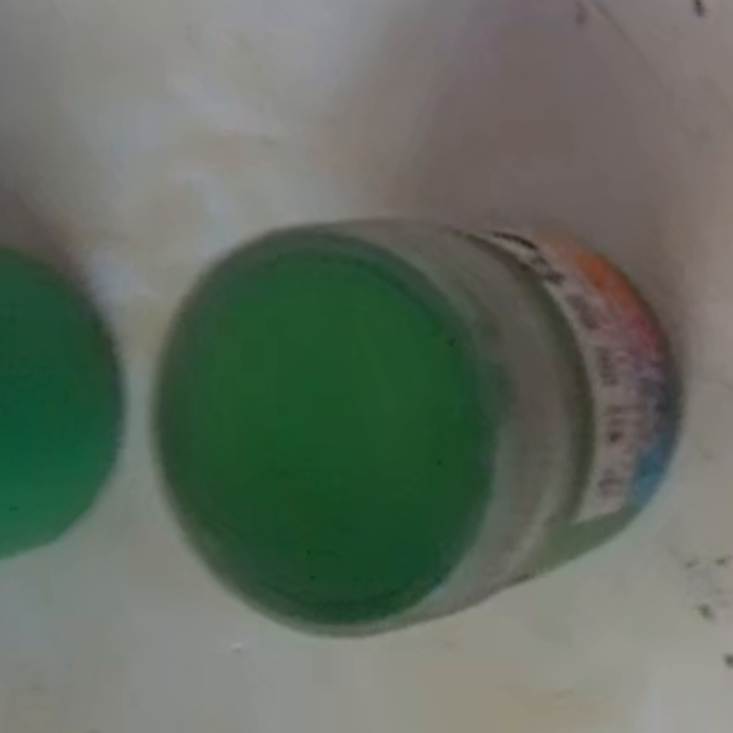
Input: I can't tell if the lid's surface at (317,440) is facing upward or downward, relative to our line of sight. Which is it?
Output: Downward.
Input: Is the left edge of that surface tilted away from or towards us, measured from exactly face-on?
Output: Away from us.
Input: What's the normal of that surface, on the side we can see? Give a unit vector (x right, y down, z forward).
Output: [-0.57, 0.14, -0.81]
